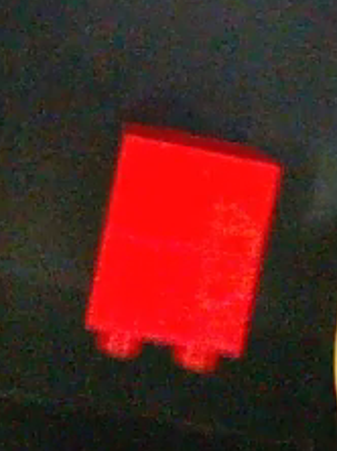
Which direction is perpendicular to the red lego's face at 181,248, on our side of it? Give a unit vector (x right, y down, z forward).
[0.03, 0.19, -0.98]

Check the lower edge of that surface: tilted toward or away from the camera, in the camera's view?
Away

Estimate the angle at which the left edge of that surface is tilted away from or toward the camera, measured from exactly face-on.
3° toward

